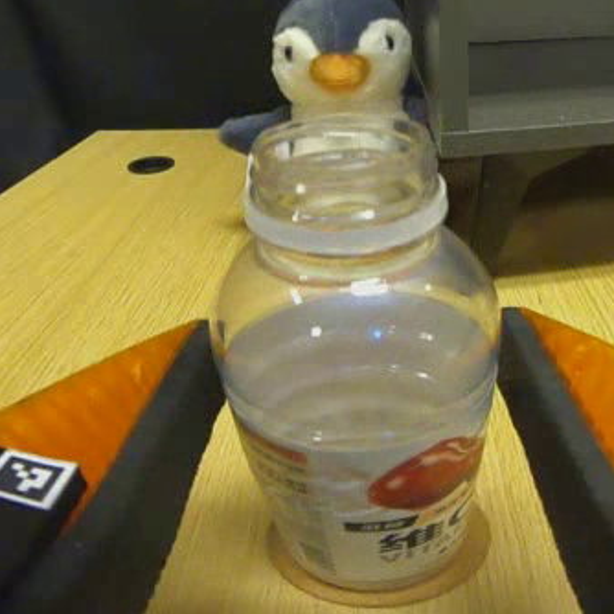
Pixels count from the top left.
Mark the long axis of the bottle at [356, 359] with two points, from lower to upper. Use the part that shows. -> [368, 588] and [346, 114]
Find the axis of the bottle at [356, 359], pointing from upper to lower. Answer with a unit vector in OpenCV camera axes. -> x=0.04, y=0.93, z=0.37
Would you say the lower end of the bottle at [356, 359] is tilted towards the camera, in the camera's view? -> No
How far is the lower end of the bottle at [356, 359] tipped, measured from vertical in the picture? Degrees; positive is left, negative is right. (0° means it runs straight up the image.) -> -3
